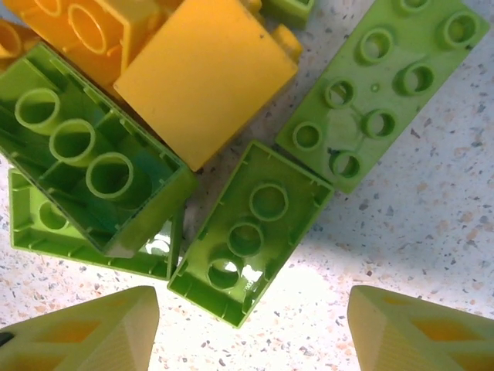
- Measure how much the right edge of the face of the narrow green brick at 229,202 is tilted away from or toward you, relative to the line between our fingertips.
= toward me by 5 degrees
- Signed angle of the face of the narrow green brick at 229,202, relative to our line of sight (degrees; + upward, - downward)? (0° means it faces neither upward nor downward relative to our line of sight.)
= -17
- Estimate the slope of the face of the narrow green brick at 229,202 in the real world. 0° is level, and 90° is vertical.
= 1 degree
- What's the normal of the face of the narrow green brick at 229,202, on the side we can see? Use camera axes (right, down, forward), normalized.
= x=-0.11, y=0.23, z=-0.97
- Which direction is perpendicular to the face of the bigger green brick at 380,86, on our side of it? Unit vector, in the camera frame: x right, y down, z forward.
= x=-0.10, y=0.22, z=-0.97
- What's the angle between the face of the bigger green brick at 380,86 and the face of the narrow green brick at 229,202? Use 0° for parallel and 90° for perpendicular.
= 0 degrees
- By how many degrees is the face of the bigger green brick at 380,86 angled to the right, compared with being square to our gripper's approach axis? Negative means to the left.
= -5
